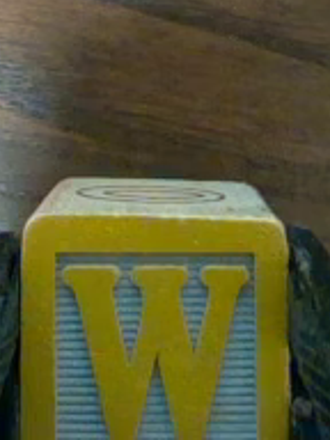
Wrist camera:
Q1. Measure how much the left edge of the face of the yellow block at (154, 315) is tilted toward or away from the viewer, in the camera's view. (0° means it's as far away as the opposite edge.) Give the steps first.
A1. Normal (right, down, forward): (0.08, 0.15, -0.99)
Result: 4° toward

